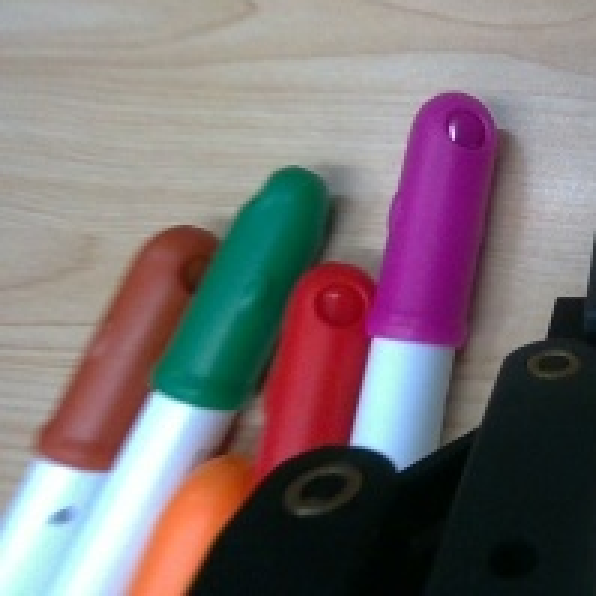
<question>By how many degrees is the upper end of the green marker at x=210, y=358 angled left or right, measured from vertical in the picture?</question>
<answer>Right by 28°.</answer>
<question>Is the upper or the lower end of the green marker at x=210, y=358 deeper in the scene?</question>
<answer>Lower.</answer>
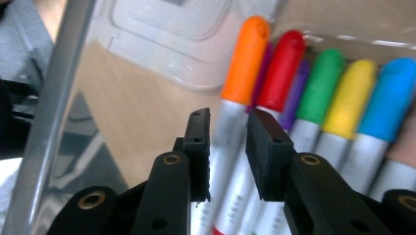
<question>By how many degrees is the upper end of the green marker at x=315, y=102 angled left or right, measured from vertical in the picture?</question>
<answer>Right by 21°.</answer>
